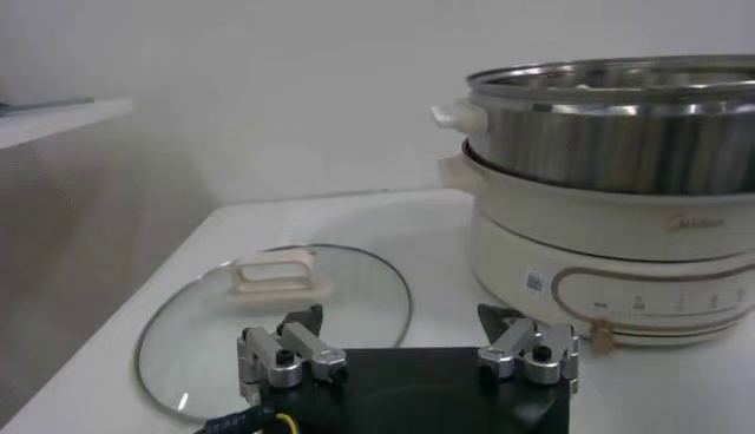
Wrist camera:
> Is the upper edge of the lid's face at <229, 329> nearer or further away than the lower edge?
further away
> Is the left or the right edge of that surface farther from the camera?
the left edge
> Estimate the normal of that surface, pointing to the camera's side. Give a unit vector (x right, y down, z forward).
x=-0.07, y=-0.90, z=-0.42
